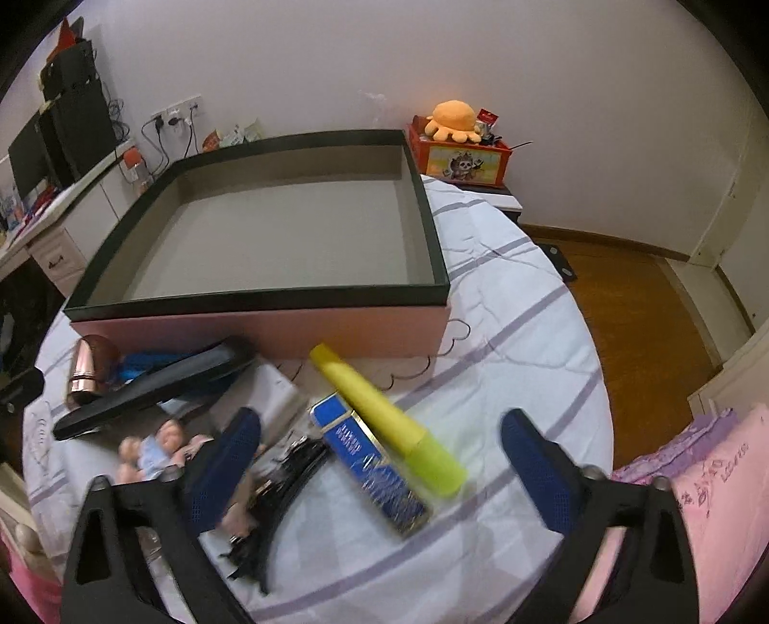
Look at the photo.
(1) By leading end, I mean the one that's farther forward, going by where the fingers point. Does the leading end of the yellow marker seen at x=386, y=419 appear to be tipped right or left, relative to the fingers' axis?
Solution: Left
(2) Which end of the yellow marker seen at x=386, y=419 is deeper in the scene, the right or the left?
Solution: Left
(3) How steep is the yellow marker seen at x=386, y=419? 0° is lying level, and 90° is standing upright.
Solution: 0 degrees
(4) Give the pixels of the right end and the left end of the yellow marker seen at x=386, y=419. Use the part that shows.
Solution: x=462, y=487 and x=313, y=348
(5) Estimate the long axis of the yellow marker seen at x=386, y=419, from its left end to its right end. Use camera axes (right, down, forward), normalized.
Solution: x=0.71, y=0.56, z=-0.42
